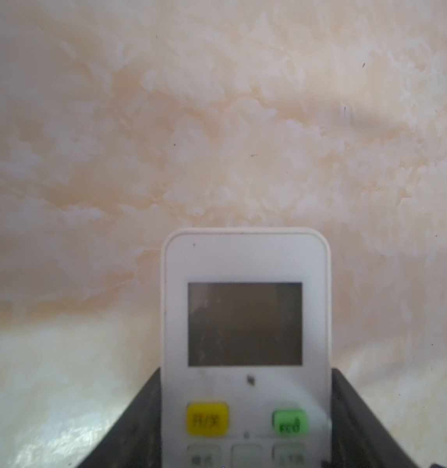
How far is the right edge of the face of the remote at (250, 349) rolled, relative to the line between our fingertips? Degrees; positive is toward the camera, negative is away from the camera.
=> -1
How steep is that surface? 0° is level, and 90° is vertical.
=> 26°
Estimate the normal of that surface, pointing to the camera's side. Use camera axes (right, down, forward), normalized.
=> (-0.05, -0.05, -1.00)
